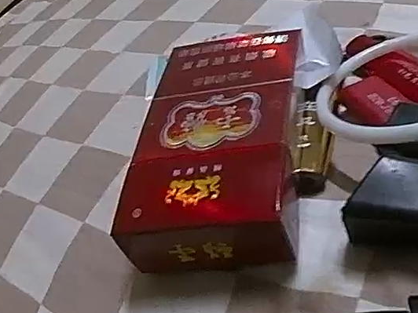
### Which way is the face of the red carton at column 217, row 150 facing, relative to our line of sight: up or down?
up

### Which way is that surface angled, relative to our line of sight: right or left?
left

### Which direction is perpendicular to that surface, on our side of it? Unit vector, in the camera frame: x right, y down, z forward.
(-0.33, -0.66, -0.67)

